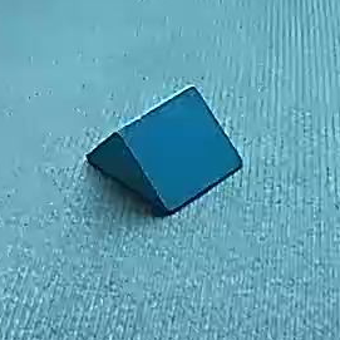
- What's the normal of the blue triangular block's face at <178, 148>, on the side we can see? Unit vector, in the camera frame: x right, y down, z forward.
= x=0.41, y=-0.22, z=-0.89
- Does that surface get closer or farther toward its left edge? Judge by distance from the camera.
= closer
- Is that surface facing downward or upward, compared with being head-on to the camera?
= upward
